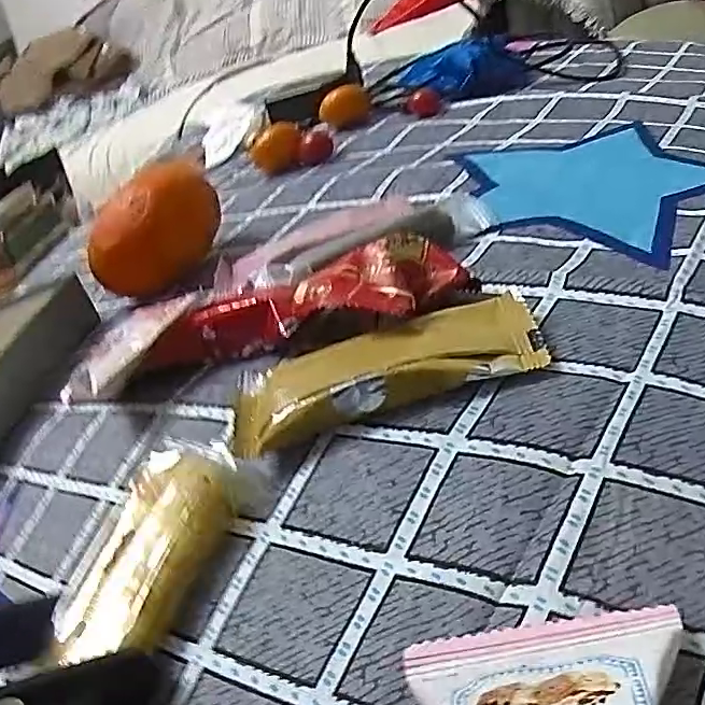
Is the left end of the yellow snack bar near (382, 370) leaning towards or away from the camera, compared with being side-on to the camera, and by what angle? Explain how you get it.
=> Ends: left (227, 429); right (541, 323)
Axis, right to left (right, down, forward): x=-0.95, y=0.30, z=0.04
Result: 0 degrees
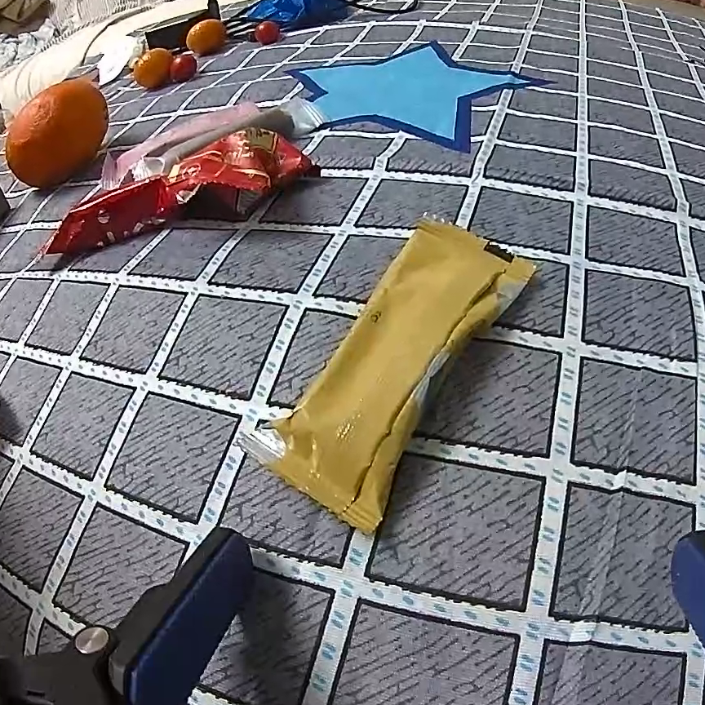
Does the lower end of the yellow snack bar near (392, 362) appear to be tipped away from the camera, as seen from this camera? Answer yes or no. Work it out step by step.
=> Ends: lower (307, 500); upper (482, 227)
Axis, upper to lower (right, down, forward): x=-0.51, y=0.74, z=-0.44
Result: no
